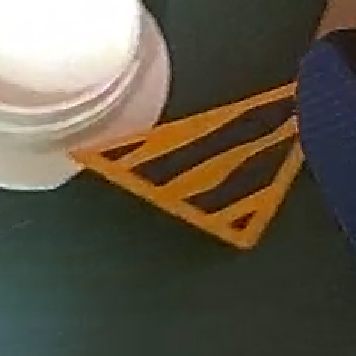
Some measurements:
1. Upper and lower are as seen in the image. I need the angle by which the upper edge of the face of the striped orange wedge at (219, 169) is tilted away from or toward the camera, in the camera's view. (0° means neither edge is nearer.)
7 deg away from the camera.
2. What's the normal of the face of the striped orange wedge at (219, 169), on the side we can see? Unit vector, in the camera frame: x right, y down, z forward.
[-0.03, -0.11, -0.99]
